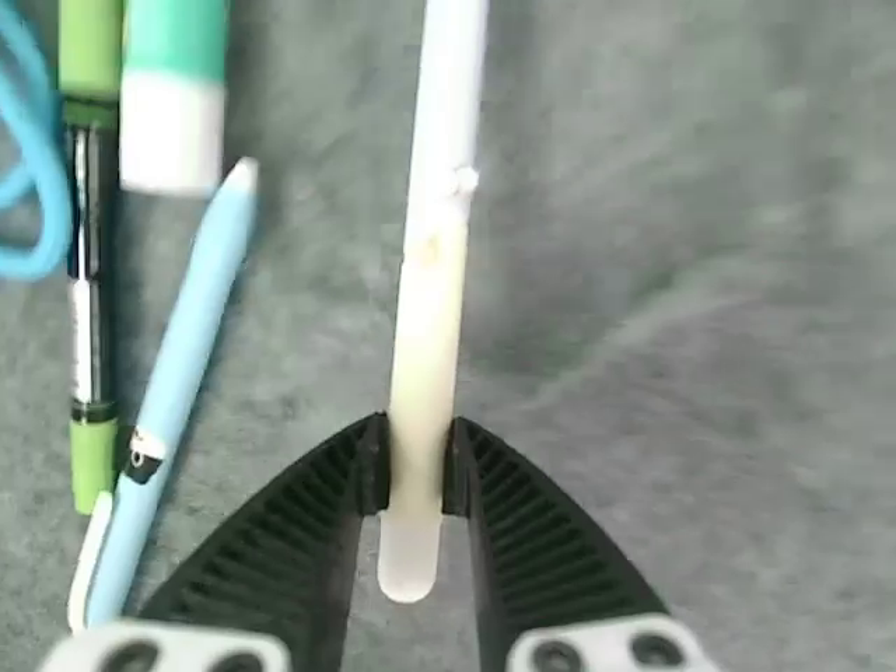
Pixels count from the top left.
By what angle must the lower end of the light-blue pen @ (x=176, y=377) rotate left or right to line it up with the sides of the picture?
Turn it right by 18 degrees
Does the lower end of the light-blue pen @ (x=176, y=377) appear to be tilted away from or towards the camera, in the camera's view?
Away from the camera
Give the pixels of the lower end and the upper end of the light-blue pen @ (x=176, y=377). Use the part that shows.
(x=97, y=626) and (x=247, y=157)
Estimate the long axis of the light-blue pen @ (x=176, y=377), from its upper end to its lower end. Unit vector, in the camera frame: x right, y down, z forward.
[-0.37, 0.90, 0.21]
